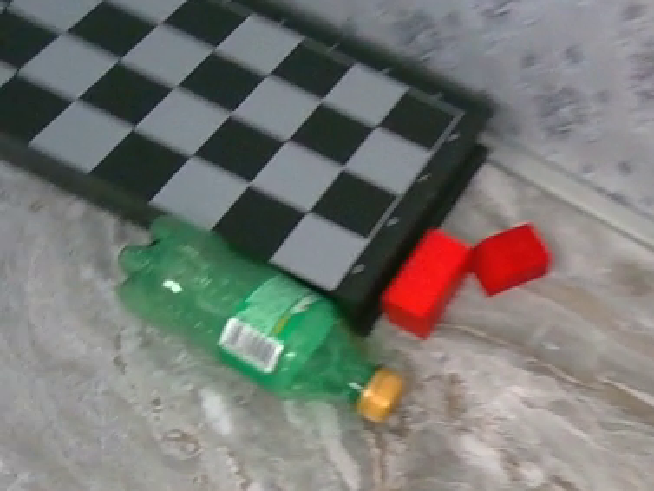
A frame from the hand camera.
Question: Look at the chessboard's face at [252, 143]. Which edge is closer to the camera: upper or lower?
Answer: Lower.

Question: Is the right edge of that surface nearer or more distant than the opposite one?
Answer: Nearer.

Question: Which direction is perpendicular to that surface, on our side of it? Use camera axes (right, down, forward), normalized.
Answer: [-0.12, -0.58, -0.81]

